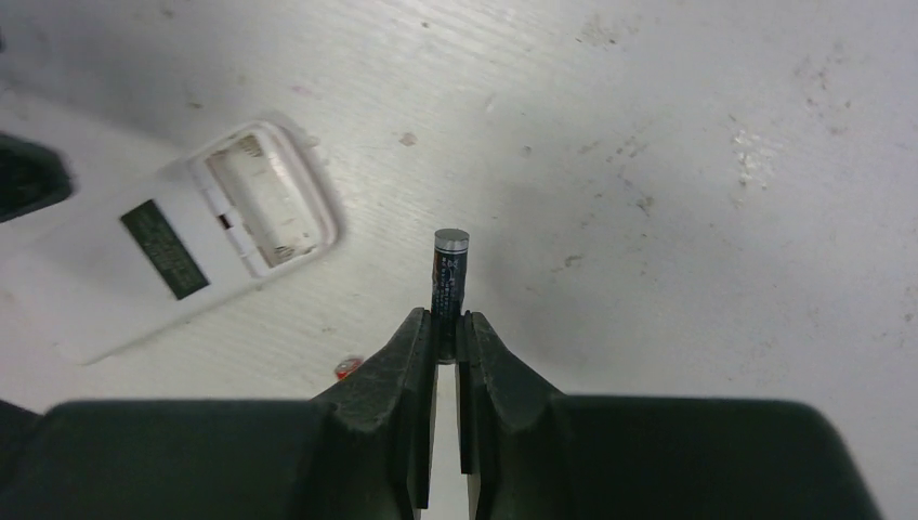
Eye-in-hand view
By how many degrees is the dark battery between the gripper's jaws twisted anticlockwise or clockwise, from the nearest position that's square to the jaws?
Clockwise by 4 degrees
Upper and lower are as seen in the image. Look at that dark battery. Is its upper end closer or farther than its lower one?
Closer
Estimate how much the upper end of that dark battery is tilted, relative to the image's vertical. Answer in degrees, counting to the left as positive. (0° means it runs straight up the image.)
-4
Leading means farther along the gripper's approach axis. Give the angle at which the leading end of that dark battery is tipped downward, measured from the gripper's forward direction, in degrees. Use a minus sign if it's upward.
-59
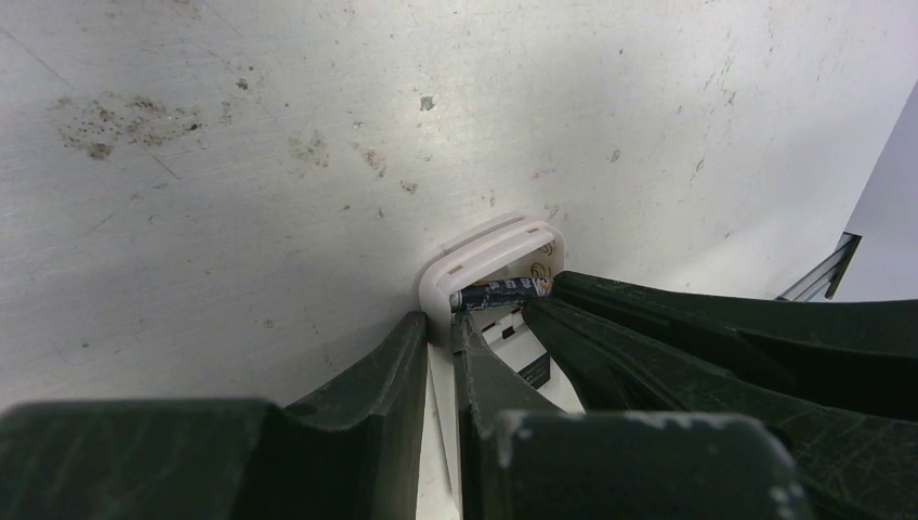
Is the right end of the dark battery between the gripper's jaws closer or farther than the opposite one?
Farther
